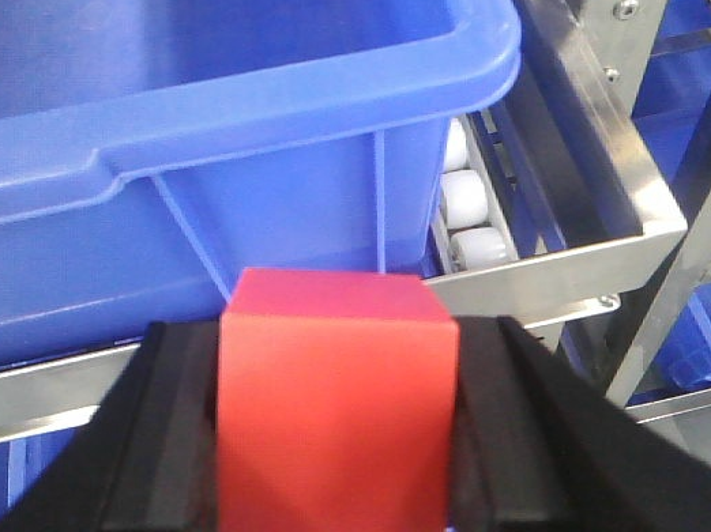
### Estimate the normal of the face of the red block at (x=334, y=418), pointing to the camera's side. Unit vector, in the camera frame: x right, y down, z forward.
x=0.14, y=0.26, z=-0.95

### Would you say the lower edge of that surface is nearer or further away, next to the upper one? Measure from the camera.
further away

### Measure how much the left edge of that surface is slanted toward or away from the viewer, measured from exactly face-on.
toward by 7°

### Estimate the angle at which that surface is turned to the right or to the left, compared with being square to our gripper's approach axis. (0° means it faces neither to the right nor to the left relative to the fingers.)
right by 5°

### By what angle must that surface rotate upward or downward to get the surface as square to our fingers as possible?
turn it down by 13°

